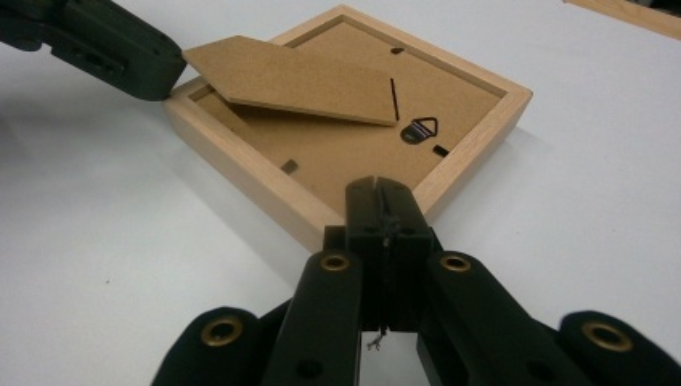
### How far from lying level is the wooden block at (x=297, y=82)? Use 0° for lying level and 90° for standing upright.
16 degrees

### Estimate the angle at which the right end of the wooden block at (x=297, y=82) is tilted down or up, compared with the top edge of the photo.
12 degrees down

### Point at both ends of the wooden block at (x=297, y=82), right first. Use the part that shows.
(x=400, y=103) and (x=183, y=59)

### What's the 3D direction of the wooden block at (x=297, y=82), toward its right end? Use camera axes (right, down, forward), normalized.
x=0.95, y=0.12, z=0.28

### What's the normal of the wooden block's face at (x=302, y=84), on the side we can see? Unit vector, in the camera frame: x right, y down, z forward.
x=0.30, y=-0.54, z=-0.78

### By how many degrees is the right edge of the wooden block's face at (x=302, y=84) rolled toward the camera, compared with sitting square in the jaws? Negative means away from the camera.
-17

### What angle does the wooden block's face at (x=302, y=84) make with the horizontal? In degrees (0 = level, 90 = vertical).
16 degrees

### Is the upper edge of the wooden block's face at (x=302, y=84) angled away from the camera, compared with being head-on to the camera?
yes

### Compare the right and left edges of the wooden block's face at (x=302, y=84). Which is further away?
right

